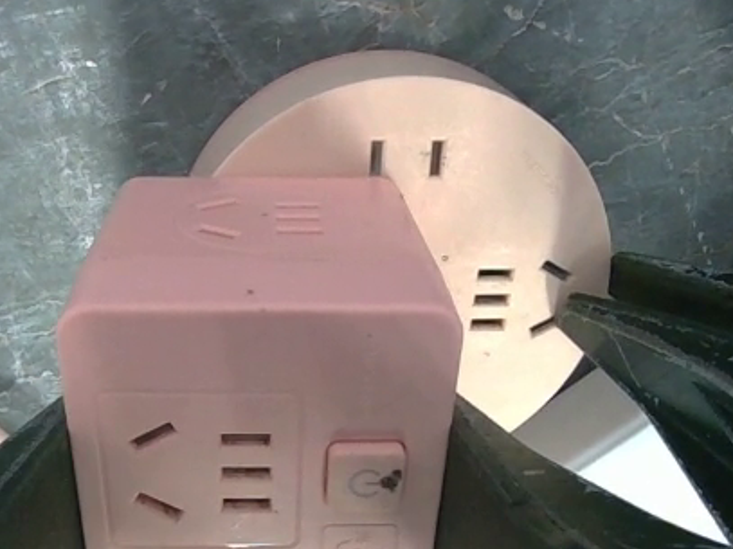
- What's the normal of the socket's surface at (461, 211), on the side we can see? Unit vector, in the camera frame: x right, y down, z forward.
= x=0.17, y=0.39, z=-0.90
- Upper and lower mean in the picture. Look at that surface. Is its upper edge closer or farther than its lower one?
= closer
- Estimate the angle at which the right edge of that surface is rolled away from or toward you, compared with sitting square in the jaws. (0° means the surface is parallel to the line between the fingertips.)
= 3° away from me
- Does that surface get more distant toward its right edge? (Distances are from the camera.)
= yep
